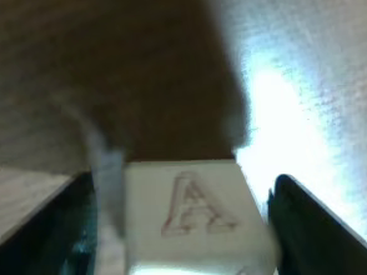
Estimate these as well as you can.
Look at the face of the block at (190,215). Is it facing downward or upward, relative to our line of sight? up
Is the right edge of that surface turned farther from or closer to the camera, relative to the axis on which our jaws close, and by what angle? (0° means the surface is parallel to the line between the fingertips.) 0 degrees
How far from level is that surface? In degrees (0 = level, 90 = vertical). 90 degrees
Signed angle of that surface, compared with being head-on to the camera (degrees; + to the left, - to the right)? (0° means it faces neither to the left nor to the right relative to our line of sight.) -2
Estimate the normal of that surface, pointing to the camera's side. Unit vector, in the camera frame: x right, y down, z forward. x=0.01, y=-0.82, z=-0.57
